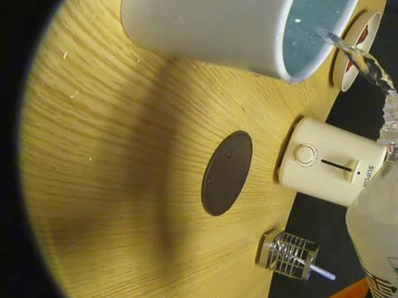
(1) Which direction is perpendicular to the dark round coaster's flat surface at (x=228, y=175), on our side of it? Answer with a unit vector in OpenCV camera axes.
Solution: x=0.77, y=0.30, z=-0.56
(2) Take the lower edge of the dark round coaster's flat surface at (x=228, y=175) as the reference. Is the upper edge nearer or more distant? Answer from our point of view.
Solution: nearer
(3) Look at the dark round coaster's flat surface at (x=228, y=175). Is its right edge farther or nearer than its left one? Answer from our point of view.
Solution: farther
